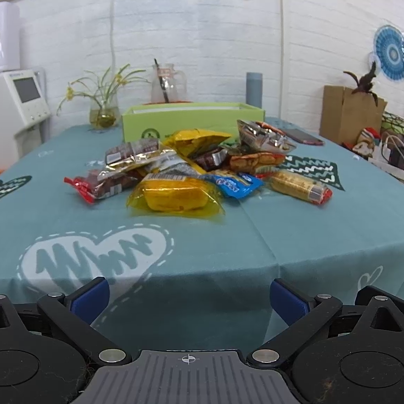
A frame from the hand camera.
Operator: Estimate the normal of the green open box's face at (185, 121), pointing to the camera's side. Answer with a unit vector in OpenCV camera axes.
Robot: x=0.15, y=0.43, z=-0.89
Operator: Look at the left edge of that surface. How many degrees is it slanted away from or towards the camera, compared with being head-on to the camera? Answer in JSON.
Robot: {"direction": "towards", "degrees": 6}
